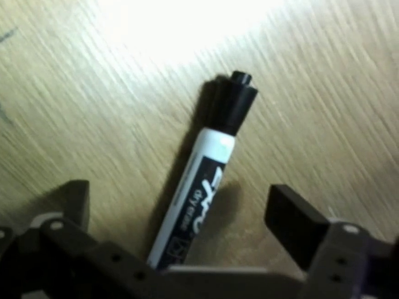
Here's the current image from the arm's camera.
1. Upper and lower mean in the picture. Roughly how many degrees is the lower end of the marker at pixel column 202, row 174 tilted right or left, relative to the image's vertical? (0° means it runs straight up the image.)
left by 24 deg
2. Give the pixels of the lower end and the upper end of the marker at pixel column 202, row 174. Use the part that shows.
column 160, row 271 and column 246, row 73
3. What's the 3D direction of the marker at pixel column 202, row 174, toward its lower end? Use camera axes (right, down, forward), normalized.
[-0.38, 0.92, -0.01]
